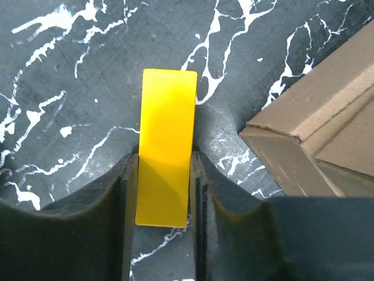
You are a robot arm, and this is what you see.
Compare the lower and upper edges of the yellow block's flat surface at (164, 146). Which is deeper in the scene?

the lower edge

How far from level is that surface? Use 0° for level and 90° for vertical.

1 degree

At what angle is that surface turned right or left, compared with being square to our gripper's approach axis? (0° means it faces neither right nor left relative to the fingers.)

3 degrees left

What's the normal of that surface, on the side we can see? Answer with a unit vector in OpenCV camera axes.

x=0.03, y=0.14, z=-0.99

